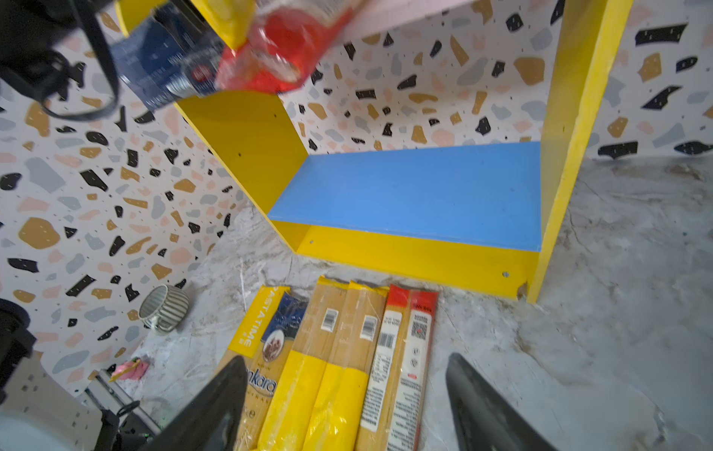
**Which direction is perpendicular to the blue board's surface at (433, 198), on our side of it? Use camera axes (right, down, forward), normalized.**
[-0.32, -0.63, -0.70]

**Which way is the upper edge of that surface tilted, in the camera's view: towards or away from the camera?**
away from the camera

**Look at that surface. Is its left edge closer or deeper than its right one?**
deeper

